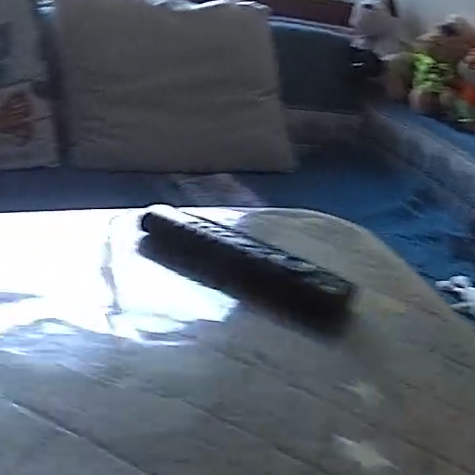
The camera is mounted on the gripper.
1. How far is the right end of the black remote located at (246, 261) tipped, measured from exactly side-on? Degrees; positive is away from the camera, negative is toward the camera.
-24
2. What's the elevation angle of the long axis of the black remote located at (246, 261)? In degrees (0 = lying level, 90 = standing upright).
0 degrees
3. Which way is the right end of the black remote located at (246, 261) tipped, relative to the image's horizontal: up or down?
Down
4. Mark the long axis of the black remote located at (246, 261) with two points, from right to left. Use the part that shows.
(348, 308) and (142, 218)
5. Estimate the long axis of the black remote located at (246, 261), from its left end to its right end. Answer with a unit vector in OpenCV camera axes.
(0.85, 0.32, -0.42)
